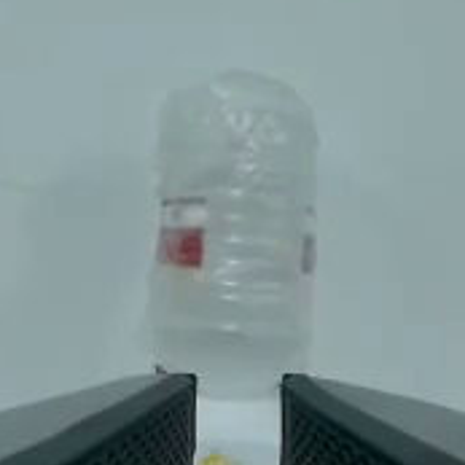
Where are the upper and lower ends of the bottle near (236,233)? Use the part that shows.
(241,73) and (229,399)
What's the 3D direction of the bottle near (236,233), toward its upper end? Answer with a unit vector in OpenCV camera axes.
[0.04, -1.00, -0.01]
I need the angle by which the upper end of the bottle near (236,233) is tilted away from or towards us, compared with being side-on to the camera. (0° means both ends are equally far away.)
1° towards us
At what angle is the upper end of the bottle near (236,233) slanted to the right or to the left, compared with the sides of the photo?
2° to the right
